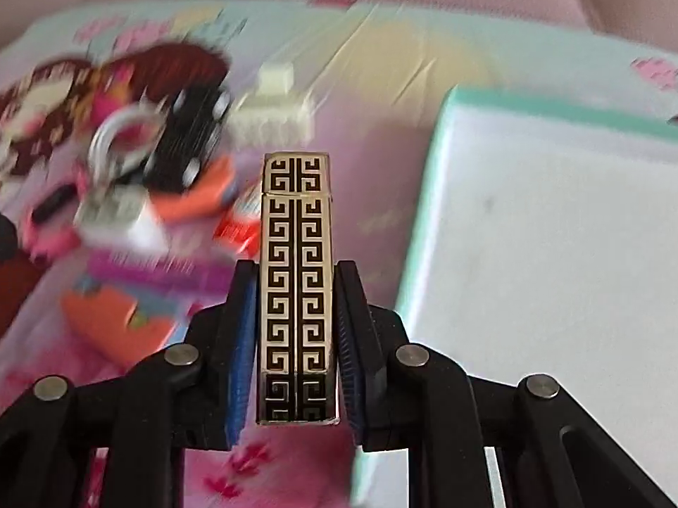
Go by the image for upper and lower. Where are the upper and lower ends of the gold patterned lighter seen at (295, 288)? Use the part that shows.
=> (296, 152) and (295, 424)
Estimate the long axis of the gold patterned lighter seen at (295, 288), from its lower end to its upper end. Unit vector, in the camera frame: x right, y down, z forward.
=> (-0.04, -0.95, 0.31)
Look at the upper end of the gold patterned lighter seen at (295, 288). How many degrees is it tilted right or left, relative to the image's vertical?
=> 0°
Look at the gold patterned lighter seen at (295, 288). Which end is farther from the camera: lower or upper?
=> upper
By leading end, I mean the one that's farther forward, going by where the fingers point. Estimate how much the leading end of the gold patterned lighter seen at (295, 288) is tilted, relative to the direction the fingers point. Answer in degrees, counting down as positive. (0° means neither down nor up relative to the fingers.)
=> -45
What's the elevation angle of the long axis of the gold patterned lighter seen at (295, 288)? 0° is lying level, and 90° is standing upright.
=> 14°
